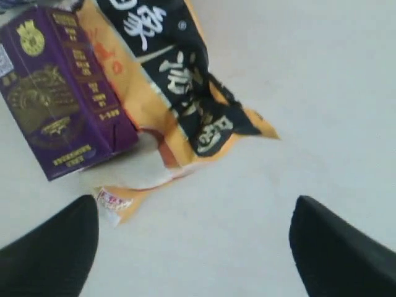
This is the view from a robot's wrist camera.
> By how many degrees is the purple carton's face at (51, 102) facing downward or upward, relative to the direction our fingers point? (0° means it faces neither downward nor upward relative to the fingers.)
13 degrees up.
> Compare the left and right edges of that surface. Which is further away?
Left.
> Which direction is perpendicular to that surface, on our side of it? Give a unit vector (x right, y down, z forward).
x=-0.27, y=0.15, z=-0.95
